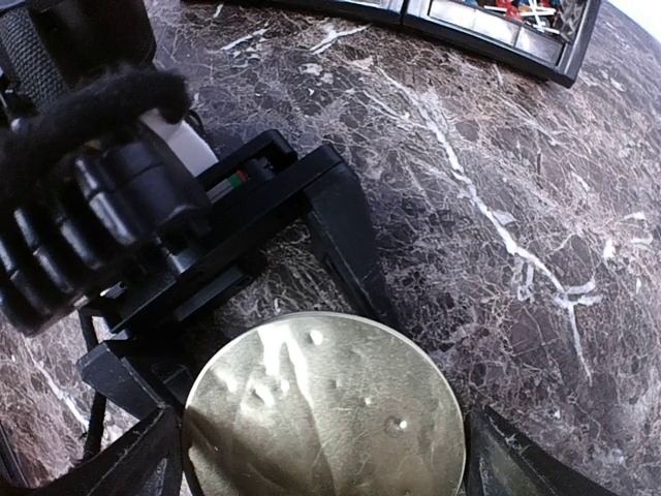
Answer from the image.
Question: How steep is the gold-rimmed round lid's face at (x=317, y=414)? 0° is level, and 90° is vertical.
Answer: 2 degrees

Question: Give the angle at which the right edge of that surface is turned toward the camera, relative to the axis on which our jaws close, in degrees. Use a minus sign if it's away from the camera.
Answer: 6

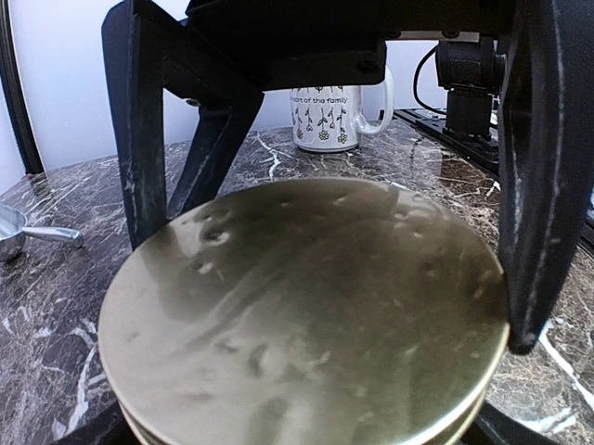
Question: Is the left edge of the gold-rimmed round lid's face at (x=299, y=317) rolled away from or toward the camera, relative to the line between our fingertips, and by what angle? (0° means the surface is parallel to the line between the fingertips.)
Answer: Away from the camera by 5 degrees

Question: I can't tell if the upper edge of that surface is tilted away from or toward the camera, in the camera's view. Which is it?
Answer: Away from the camera

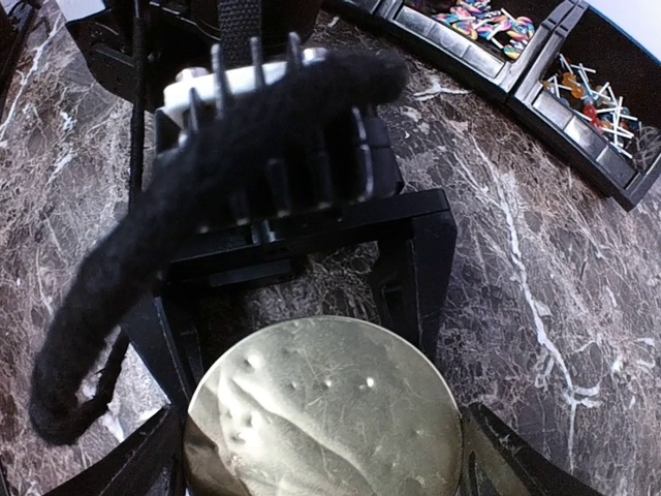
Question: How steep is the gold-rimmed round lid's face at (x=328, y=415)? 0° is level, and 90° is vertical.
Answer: 7 degrees

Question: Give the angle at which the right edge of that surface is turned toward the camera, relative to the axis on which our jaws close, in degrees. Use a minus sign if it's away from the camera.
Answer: -1

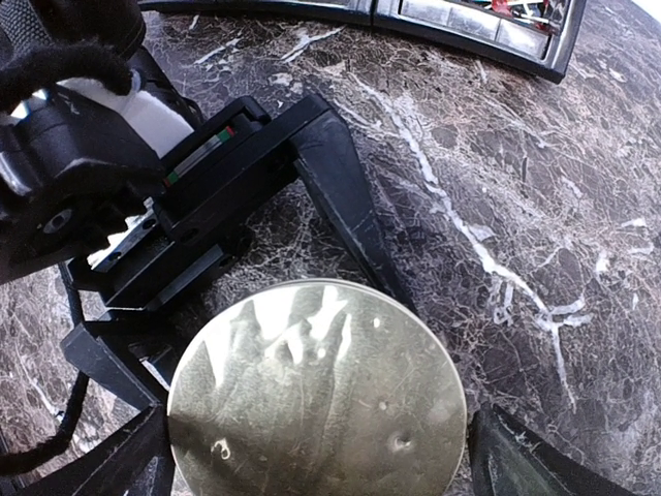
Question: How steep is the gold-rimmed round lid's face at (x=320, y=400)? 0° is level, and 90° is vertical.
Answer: 6 degrees

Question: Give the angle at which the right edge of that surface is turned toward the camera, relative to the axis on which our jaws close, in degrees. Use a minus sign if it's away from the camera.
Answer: 4

